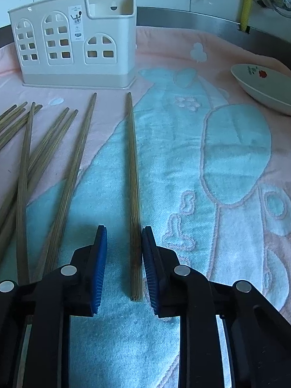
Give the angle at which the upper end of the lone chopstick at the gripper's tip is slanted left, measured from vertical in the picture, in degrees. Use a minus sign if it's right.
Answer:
2
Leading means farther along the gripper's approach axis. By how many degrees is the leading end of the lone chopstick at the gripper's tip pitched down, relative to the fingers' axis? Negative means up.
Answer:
-36
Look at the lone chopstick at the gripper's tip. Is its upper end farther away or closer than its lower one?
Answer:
farther away
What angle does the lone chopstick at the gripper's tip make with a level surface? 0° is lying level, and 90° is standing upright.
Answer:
0 deg
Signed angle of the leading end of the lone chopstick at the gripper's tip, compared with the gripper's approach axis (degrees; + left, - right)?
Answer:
0
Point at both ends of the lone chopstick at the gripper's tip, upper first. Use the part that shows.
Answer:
(x=129, y=92) and (x=137, y=300)
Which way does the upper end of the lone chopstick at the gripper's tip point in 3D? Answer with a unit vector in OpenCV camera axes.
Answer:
x=-0.07, y=-0.81, z=0.58
